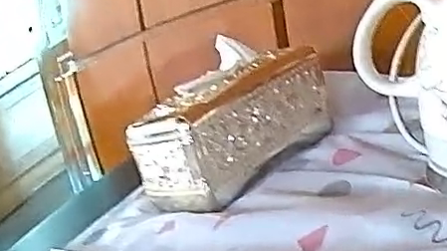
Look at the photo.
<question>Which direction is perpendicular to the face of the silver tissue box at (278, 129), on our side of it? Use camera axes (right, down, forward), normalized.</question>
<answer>(0.56, -0.01, -0.83)</answer>
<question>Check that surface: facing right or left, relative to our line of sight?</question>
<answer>right</answer>
